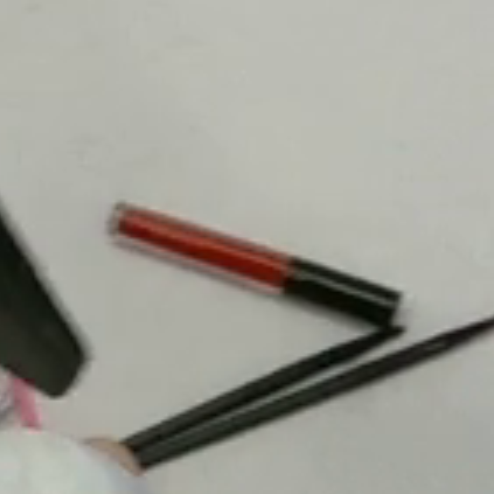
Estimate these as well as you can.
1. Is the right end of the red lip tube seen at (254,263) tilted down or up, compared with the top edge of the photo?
Down.
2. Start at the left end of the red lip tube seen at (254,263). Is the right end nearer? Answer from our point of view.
Yes.
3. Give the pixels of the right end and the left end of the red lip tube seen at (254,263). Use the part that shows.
(398,311) and (112,217)
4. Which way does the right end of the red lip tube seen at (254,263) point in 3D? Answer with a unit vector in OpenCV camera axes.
(0.93, 0.31, -0.21)
